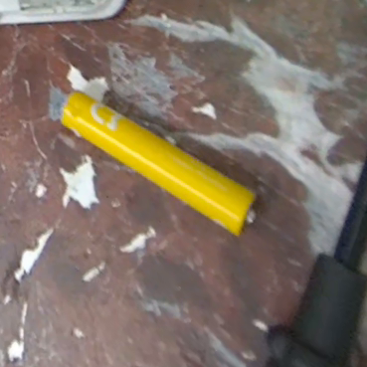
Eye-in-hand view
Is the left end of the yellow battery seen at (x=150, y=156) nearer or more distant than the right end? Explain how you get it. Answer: Ends: left (x=64, y=104); right (x=251, y=217)
Axis, right to left (right, down, forward): [-0.88, -0.45, 0.14]
Result: more distant
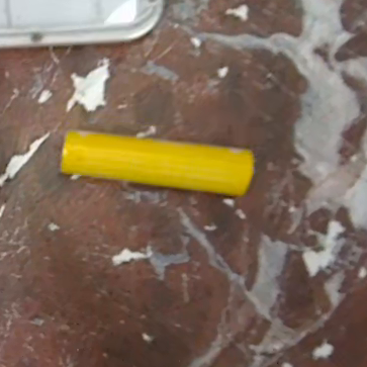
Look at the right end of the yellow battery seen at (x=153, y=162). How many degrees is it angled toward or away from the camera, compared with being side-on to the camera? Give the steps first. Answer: Ends: right (x=252, y=176); left (x=62, y=150)
Axis, left to right (right, down, forward): [0.98, 0.15, 0.14]
Result: 6° away from the camera
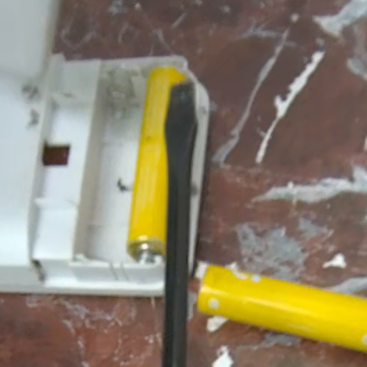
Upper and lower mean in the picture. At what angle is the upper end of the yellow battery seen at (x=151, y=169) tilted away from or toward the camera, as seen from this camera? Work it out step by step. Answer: Ends: upper (x=158, y=65); lower (x=145, y=260)
Axis, lower to upper (right, down, forward): [0.05, -0.79, 0.61]
Result: 39° away from the camera
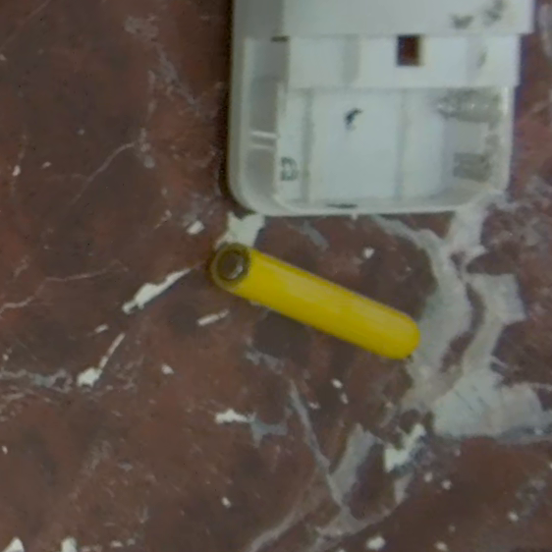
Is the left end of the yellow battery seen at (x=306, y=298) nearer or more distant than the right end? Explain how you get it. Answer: Ends: left (x=213, y=257); right (x=417, y=346)
Axis, right to left (right, down, forward): [-0.64, -0.29, -0.71]
Result: nearer
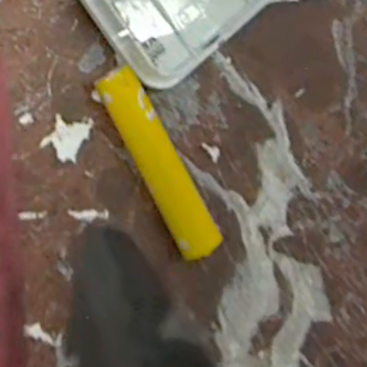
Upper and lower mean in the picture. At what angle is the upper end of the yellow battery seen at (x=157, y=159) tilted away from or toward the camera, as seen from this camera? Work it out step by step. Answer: Ends: upper (x=110, y=72); lower (x=207, y=254)
Axis, lower to upper (right, down, forward): [-0.48, -0.86, -0.18]
Result: 9° toward the camera
